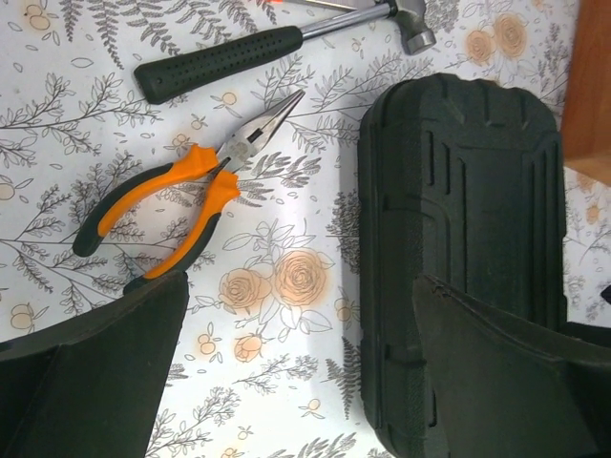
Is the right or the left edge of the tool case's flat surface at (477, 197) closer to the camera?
The left edge.
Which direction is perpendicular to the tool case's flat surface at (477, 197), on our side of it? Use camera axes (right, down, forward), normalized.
x=0.35, y=0.00, z=-0.94
